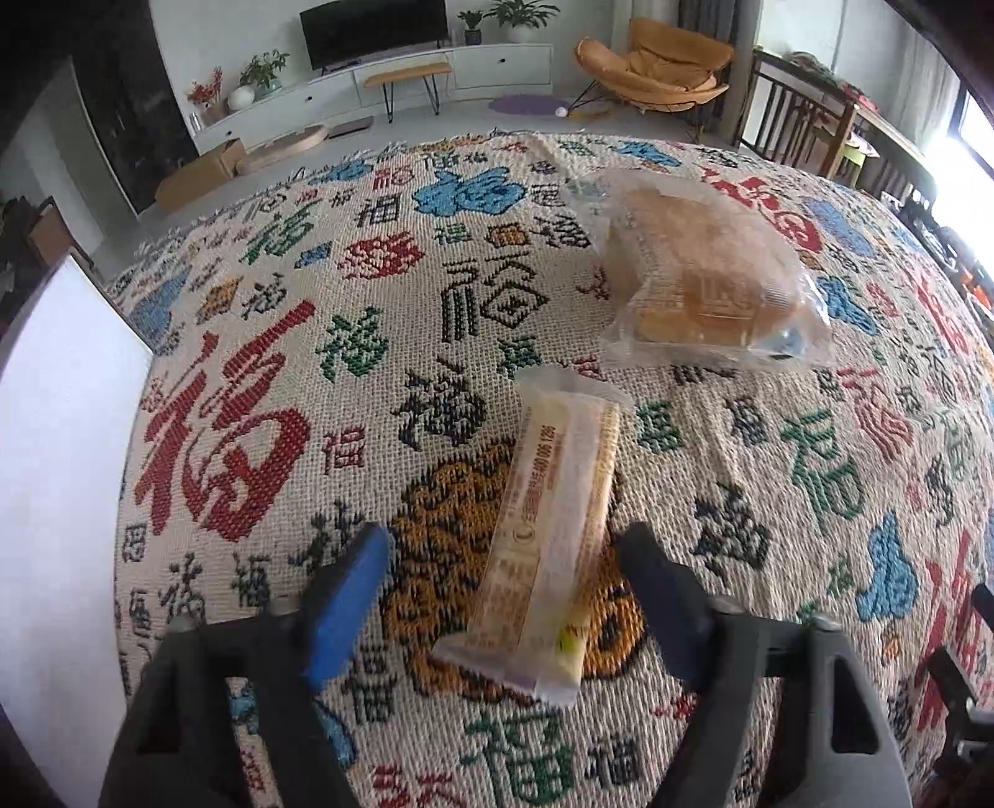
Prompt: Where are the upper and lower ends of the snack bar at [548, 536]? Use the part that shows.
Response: [573, 368] and [515, 700]

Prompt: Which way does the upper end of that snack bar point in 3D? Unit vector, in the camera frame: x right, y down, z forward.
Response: [0.20, -0.87, 0.46]

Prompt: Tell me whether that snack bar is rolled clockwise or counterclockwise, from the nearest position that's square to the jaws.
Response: Clockwise

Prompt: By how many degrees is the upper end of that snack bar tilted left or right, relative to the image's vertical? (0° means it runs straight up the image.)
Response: 10° right

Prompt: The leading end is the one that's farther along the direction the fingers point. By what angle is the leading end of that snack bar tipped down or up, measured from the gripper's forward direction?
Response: 50° up

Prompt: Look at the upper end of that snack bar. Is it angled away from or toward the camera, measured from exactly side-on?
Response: Away

